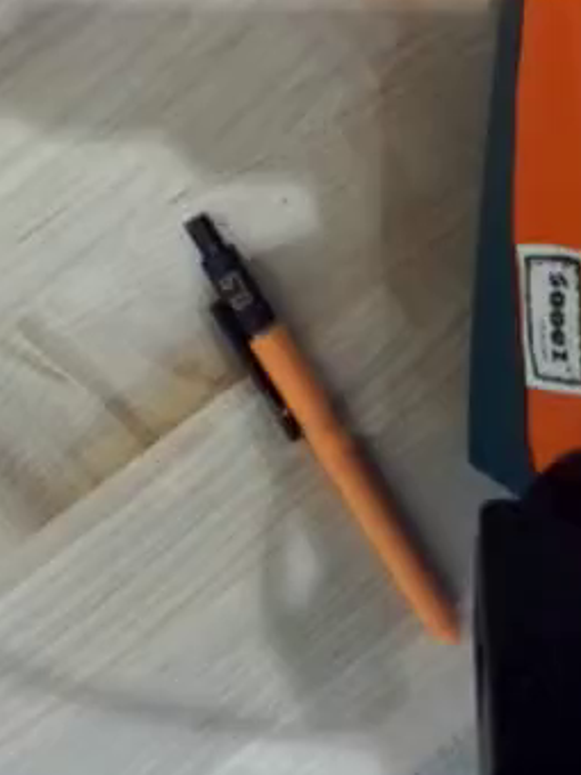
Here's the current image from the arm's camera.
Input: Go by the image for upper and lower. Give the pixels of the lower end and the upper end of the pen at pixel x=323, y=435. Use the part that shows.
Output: x=453, y=641 and x=187, y=221
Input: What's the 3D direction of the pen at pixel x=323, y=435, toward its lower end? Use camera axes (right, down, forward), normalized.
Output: (0.51, 0.83, 0.22)
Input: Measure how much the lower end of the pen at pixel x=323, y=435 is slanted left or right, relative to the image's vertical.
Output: right by 32 deg
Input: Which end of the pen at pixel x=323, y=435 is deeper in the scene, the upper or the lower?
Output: lower
